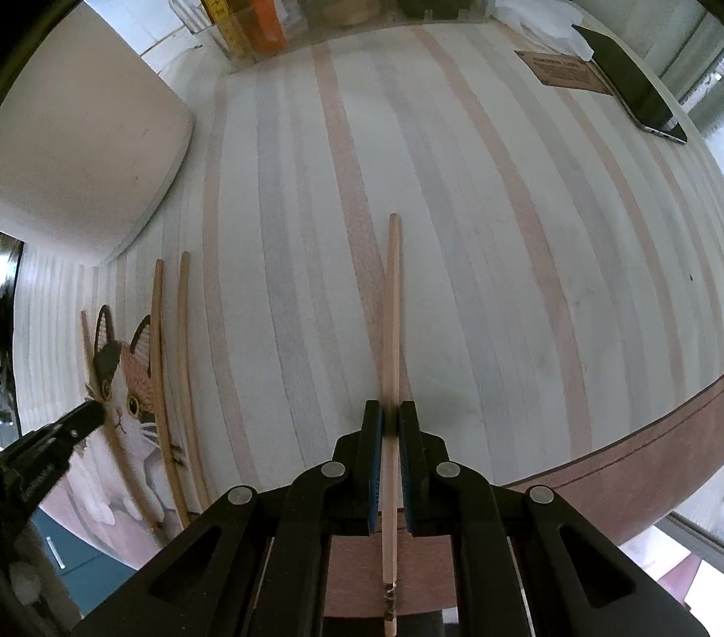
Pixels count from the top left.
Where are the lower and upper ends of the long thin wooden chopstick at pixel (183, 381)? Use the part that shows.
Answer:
(206, 509) and (186, 251)
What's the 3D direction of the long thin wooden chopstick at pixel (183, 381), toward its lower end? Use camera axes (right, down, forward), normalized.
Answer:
(0.05, 0.99, -0.12)
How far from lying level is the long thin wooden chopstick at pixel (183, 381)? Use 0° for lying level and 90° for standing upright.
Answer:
0°
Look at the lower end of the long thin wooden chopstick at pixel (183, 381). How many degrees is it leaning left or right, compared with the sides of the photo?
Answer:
right by 4°
